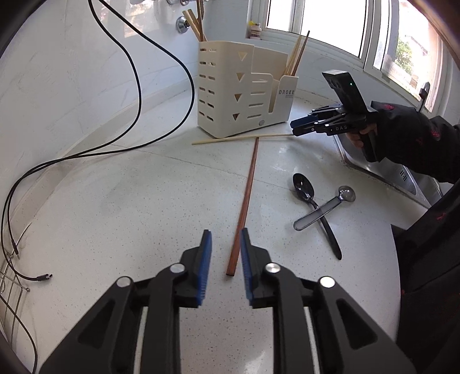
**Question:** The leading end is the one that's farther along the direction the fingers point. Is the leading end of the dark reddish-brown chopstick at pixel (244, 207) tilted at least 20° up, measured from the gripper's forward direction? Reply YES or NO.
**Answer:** YES

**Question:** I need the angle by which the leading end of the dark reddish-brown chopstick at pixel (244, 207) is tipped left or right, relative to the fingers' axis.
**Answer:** 15° right

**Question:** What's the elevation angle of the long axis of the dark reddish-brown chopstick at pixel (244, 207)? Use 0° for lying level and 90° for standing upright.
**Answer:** 0°

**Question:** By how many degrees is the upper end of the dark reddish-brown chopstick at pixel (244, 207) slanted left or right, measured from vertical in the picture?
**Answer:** 12° right

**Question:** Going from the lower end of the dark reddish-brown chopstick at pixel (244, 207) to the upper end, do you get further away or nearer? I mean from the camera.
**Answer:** further away

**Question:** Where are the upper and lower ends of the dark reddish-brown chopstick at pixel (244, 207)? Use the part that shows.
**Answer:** (257, 137) and (229, 275)

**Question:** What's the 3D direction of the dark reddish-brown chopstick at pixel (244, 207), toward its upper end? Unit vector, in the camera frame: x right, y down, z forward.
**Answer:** (0.21, -0.69, 0.70)

